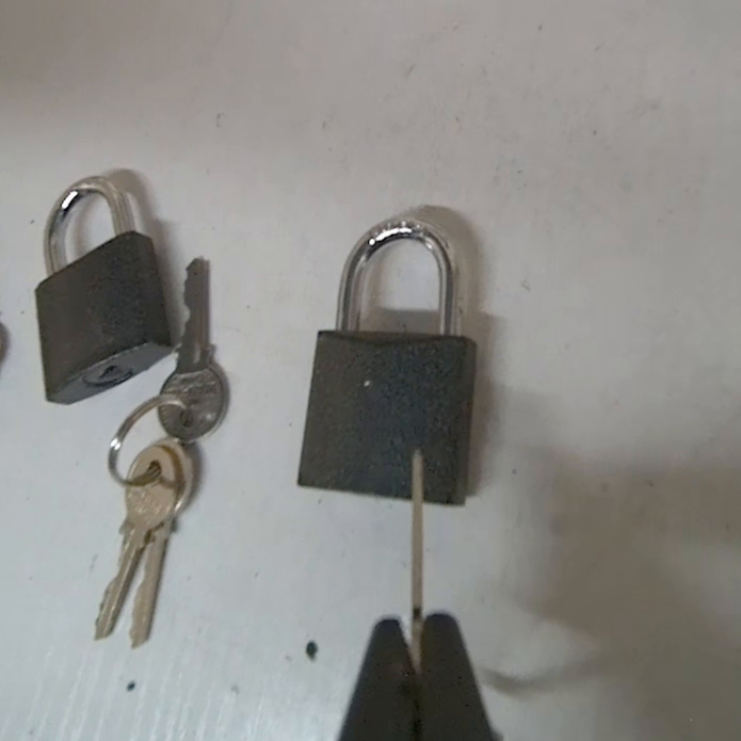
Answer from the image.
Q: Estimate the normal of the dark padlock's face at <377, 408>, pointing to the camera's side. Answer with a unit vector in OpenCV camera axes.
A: [-0.40, -0.11, -0.91]
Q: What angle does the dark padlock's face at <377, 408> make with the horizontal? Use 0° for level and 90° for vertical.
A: 4°
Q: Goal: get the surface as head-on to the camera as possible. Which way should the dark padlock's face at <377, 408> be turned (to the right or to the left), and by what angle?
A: turn it to the right by 23°
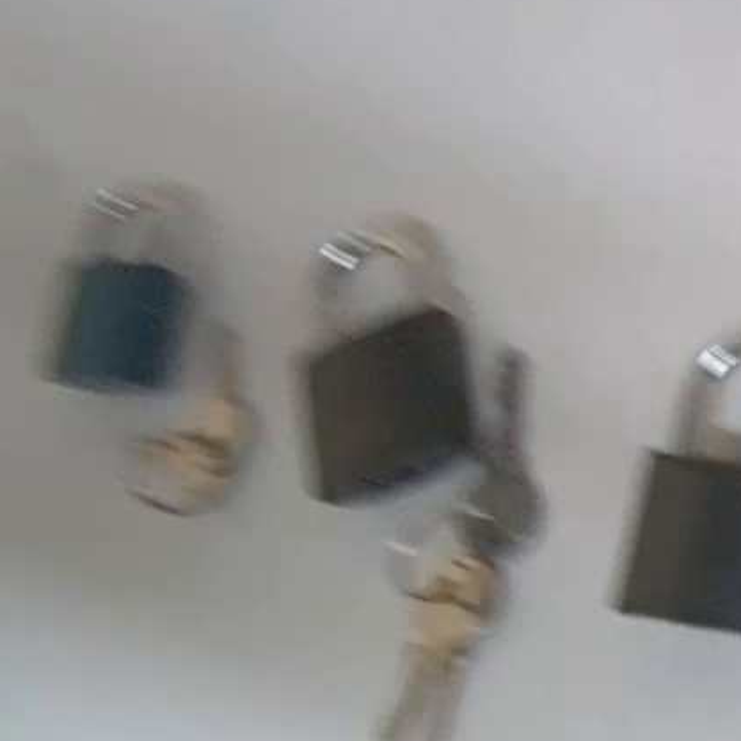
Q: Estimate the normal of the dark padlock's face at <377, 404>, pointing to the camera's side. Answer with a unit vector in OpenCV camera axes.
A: [-0.65, -0.26, -0.72]
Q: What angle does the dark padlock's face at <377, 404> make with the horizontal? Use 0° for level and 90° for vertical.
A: 4°
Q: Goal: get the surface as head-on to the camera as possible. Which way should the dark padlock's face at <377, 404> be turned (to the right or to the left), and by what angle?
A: turn it to the right by 42°
